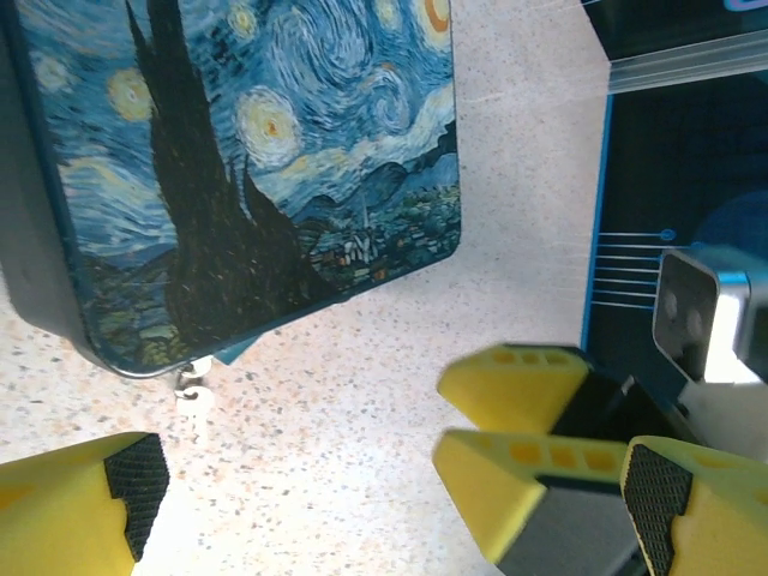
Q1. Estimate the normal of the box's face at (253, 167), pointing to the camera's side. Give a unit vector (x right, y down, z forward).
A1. x=0.78, y=0.09, z=-0.62

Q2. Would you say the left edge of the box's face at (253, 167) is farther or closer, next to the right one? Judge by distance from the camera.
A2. Closer

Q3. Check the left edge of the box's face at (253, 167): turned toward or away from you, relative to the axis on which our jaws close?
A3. Toward me

